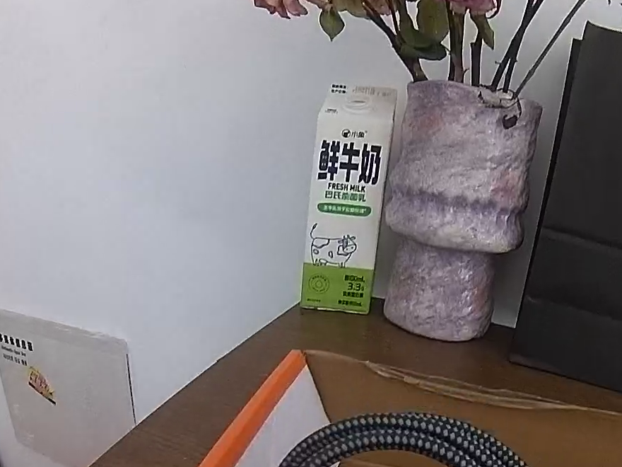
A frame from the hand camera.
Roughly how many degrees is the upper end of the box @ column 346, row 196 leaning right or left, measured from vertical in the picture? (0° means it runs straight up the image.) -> 7 degrees right
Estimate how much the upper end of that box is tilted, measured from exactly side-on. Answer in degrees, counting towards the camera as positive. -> 7
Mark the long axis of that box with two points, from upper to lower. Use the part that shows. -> column 362, row 84 and column 333, row 310
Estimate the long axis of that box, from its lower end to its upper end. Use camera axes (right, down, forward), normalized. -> (0.09, -0.98, -0.18)
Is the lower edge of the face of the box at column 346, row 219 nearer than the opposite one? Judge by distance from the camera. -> no
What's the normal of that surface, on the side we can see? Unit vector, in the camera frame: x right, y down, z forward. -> (-0.16, 0.17, -0.97)
